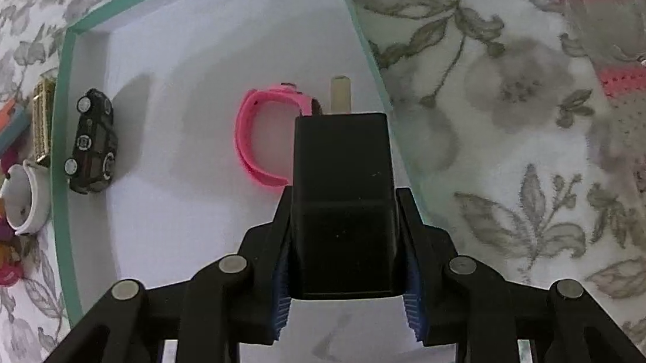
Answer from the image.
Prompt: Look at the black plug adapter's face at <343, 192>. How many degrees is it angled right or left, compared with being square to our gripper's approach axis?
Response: right by 11 deg

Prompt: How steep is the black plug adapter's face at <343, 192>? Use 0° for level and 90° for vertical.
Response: 17 deg

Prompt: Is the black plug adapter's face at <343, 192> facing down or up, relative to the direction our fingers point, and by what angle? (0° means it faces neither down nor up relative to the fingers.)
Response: up by 45 deg

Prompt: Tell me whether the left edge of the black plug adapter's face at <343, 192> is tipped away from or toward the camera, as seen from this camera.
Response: toward

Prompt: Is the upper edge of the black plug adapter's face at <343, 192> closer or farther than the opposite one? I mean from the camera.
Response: farther

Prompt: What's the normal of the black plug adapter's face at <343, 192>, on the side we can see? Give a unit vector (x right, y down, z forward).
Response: x=0.09, y=-0.29, z=-0.95

